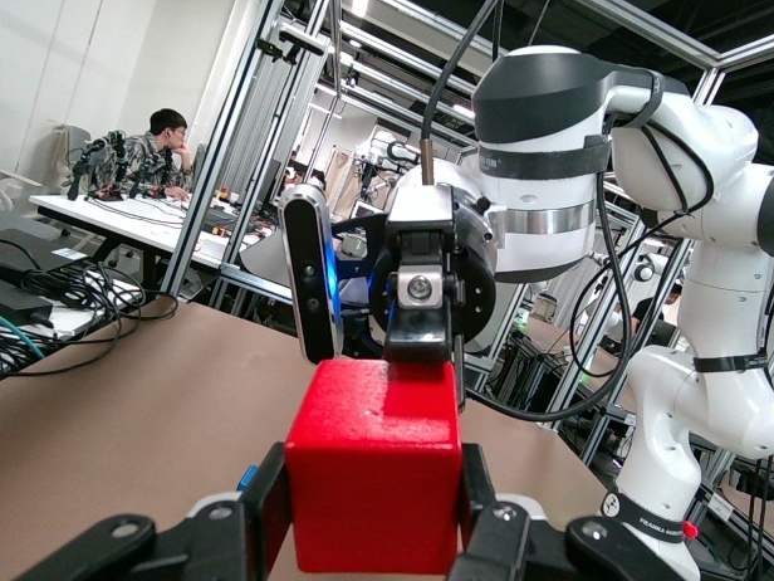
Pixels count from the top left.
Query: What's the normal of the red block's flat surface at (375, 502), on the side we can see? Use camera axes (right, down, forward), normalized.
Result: x=-0.09, y=0.29, z=-0.95
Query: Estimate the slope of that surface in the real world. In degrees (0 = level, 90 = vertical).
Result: 81 deg.
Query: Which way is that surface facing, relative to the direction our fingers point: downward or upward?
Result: Down.
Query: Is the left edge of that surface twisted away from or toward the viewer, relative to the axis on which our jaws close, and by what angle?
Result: 3 deg away.
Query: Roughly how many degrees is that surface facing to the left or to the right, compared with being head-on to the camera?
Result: 8 deg left.
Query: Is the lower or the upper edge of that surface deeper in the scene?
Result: Lower.
